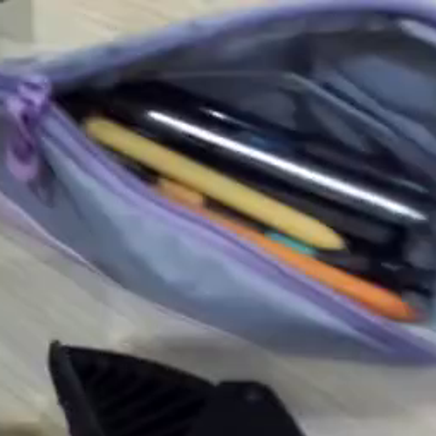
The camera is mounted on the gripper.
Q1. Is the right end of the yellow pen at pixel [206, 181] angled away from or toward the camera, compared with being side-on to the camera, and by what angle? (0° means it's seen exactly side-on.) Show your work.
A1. Ends: right [343, 248]; left [85, 121]
Axis, left to right (right, down, forward): (0.85, 0.50, 0.15)
Result: Away from the camera by 7 degrees

